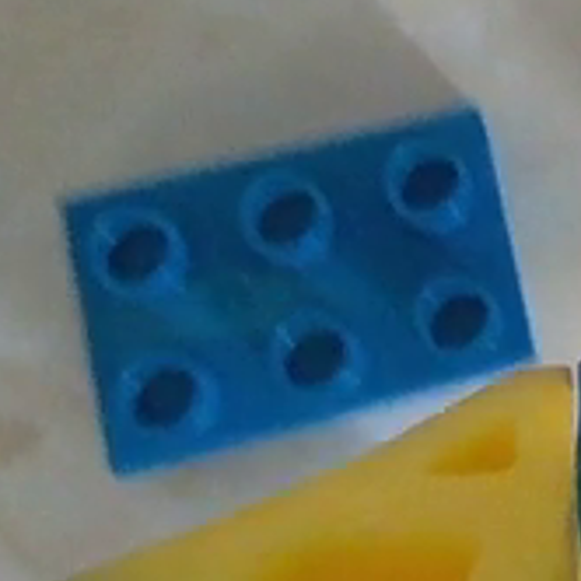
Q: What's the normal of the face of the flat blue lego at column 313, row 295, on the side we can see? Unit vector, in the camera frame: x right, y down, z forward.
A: [-0.12, 0.04, -0.99]
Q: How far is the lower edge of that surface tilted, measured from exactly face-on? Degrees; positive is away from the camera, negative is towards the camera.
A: 3
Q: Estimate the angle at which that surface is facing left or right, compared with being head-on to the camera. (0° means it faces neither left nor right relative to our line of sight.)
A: 6° left
